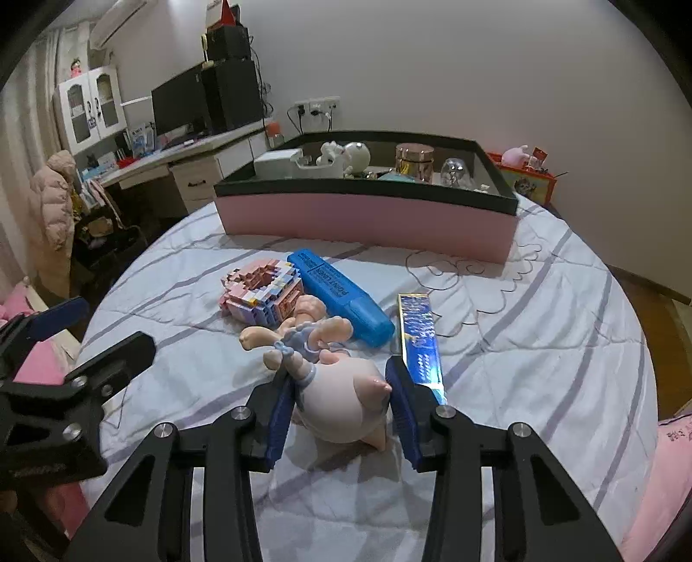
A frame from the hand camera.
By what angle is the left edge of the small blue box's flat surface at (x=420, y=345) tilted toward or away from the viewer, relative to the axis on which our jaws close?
away by 4°
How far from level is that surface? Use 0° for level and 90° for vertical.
1°
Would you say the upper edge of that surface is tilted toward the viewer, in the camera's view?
no
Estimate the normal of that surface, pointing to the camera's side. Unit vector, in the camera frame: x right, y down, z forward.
(-0.04, -0.75, -0.66)
